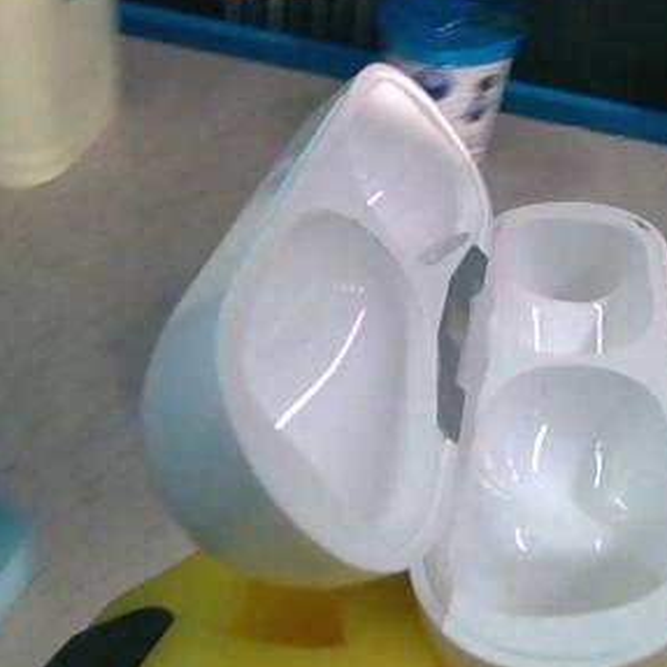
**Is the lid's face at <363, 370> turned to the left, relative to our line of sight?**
No

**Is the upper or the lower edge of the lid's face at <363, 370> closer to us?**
The lower edge

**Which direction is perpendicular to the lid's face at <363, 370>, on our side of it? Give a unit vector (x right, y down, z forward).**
[0.67, -0.51, -0.53]

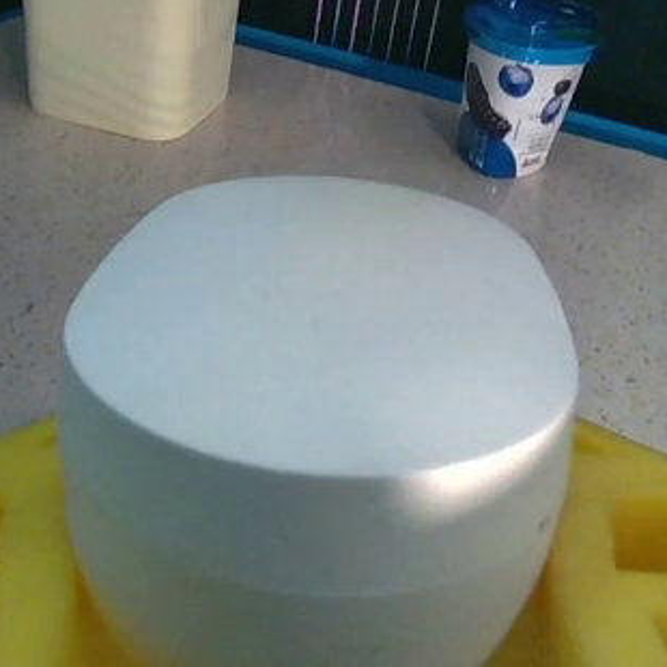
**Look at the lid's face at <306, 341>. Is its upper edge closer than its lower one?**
No

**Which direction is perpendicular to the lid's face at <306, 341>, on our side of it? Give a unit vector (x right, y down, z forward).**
[0.07, -0.82, -0.57]

